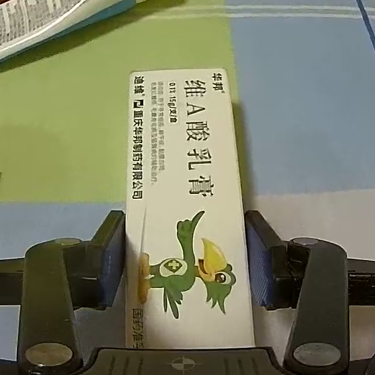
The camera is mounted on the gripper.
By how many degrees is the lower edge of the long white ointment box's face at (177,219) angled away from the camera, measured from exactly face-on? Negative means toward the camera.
-20
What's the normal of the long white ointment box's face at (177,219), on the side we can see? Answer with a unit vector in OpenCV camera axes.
x=0.00, y=-0.41, z=-0.91
